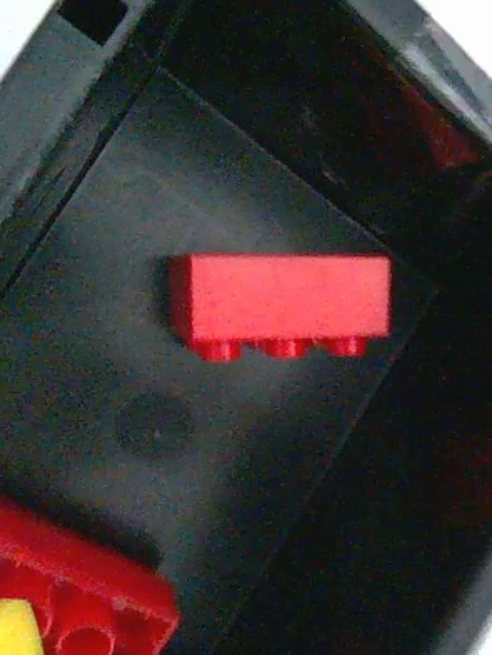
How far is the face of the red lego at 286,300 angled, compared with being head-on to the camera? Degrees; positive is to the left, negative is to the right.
-18

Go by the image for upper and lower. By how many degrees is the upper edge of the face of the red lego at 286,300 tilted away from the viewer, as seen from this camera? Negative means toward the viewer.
-2

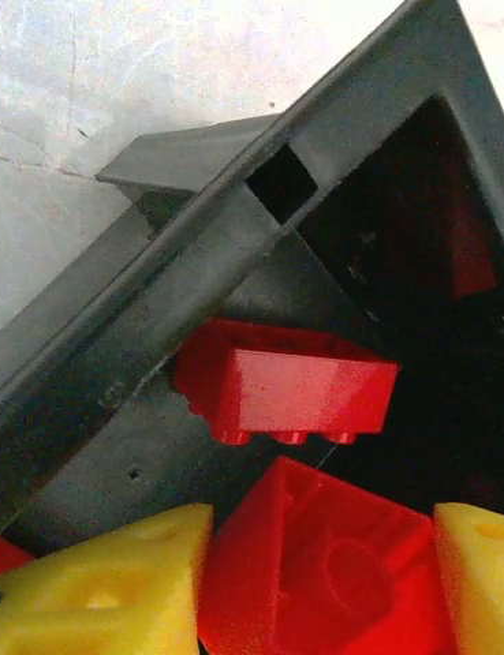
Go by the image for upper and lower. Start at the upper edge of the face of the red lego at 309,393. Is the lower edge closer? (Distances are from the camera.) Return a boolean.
false

